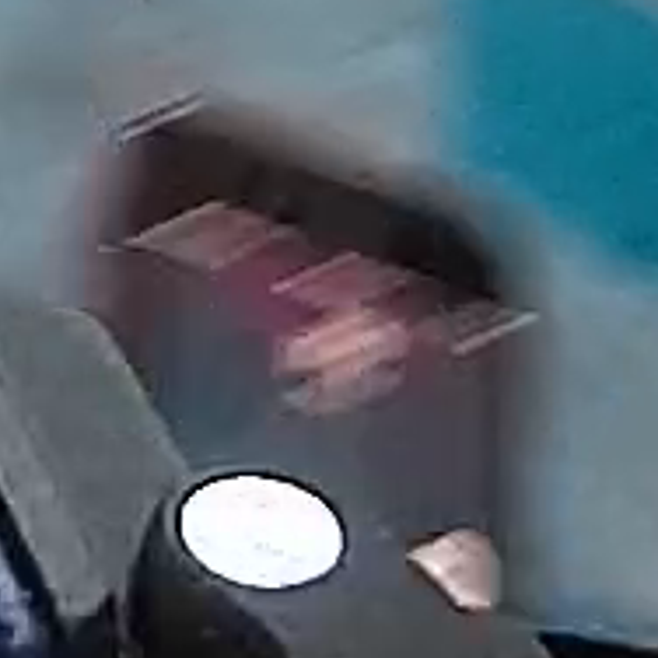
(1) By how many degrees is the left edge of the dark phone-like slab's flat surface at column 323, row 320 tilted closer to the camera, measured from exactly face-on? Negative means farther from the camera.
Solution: 41
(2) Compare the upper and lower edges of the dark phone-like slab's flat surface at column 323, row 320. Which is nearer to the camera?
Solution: Lower.
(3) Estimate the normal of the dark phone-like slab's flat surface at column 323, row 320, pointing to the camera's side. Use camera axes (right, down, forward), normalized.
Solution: [0.61, -0.39, -0.69]
